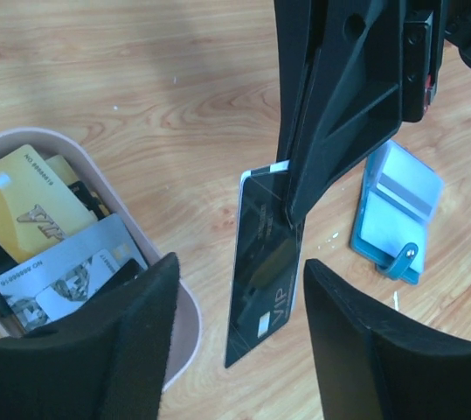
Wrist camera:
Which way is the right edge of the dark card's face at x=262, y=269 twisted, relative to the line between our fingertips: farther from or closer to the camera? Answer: Farther.
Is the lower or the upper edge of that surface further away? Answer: Lower.
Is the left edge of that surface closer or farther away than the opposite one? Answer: Closer.
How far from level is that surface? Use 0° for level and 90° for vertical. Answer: 36 degrees.
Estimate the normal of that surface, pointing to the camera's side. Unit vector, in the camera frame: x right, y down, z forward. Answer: x=0.72, y=0.27, z=-0.64
